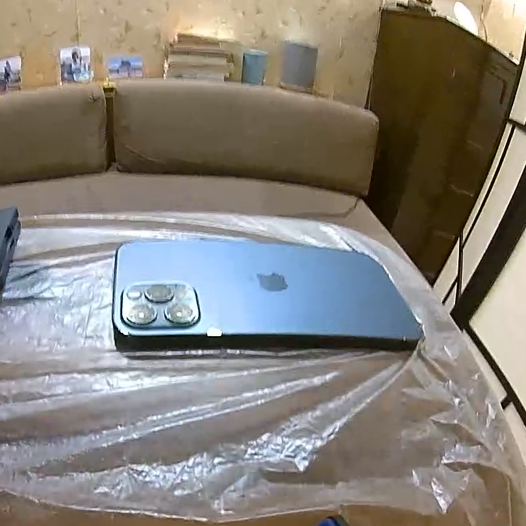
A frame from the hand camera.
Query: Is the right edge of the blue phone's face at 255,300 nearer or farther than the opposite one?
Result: farther
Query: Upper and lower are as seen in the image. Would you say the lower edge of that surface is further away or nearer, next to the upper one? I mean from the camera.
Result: nearer
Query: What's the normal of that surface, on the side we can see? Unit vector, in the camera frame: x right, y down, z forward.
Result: x=0.19, y=-0.82, z=-0.54
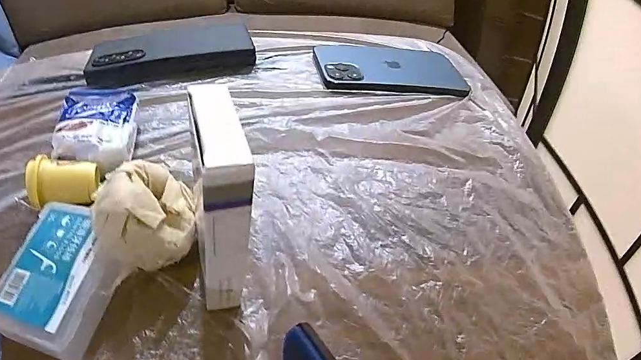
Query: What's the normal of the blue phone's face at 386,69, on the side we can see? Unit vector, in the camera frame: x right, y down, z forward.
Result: x=0.12, y=-0.70, z=-0.70
